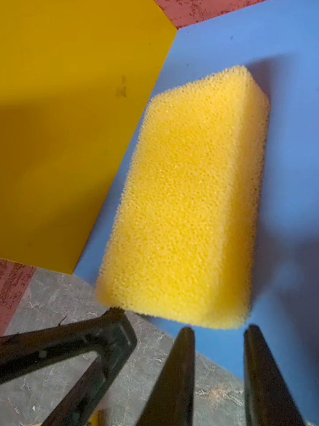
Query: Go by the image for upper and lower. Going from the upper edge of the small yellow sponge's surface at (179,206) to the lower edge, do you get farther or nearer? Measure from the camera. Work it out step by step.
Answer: Normal (right, down, forward): x=-0.67, y=-0.32, z=-0.67
Result: Nearer
